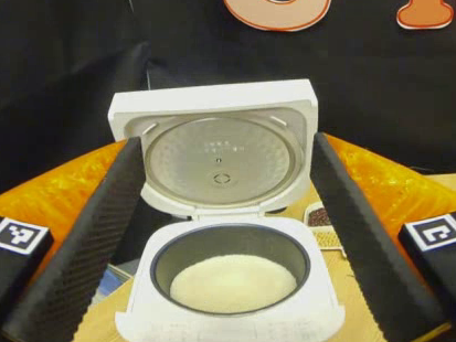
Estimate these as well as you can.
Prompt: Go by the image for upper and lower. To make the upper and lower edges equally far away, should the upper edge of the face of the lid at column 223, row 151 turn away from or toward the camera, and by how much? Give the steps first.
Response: Normal (right, down, forward): [-0.09, 0.77, -0.63]
Result: Turn it 47° away from the camera

